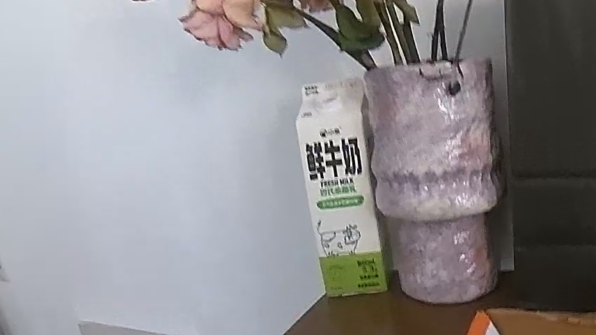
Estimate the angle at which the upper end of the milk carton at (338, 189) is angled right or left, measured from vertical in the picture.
8° left

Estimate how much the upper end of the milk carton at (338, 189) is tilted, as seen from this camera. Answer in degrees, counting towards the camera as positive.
11

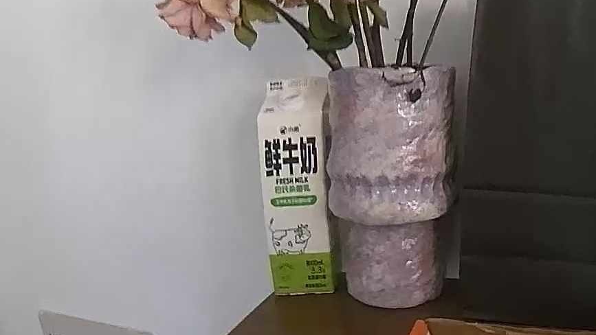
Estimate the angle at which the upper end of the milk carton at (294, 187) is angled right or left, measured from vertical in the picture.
4° left

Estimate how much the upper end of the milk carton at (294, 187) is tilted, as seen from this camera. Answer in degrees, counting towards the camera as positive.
11

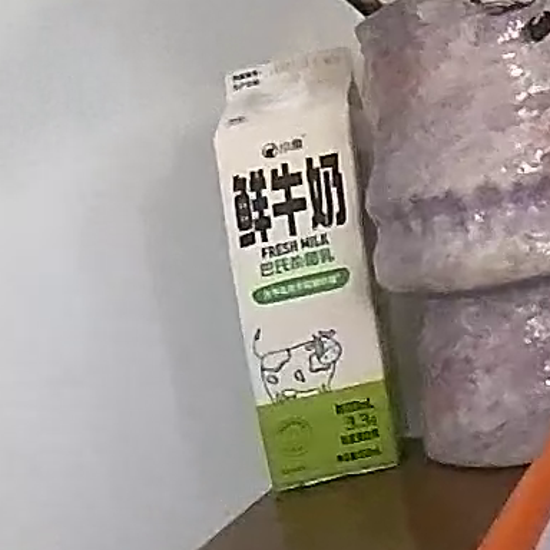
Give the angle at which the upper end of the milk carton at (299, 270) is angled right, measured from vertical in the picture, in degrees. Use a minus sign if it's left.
-9

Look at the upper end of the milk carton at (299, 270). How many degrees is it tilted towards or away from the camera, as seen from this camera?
1° towards

